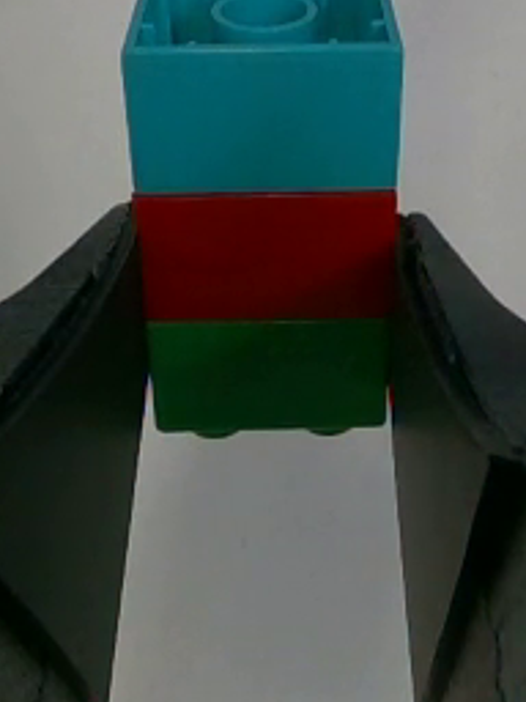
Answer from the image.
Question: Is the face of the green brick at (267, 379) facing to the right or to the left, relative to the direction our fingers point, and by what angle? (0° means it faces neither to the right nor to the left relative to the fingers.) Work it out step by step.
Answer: Normal (right, down, forward): x=-0.03, y=0.67, z=-0.74
Fingers: x=0.04, y=-0.89, z=0.45
Result: Right by 1 degree.

